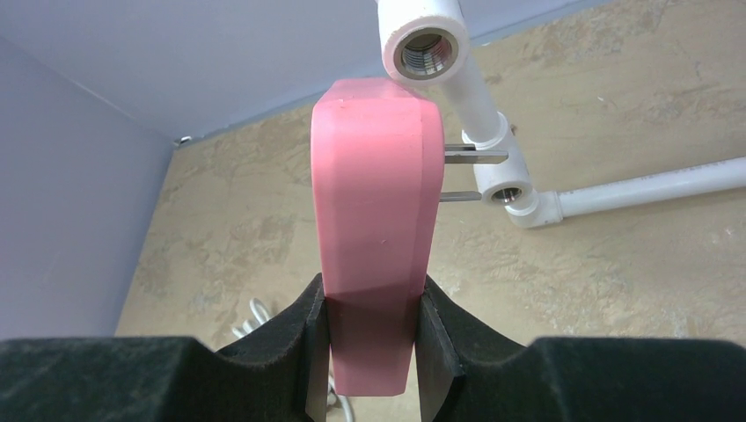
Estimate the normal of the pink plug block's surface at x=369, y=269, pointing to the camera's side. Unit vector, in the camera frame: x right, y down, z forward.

(0.01, 0.60, -0.80)

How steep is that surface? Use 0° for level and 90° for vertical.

67°

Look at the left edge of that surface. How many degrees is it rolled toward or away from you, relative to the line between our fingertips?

1° toward me

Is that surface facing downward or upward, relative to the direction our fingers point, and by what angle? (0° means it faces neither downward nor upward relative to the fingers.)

9° upward

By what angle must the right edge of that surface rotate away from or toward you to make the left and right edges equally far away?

0°

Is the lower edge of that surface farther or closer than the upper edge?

farther

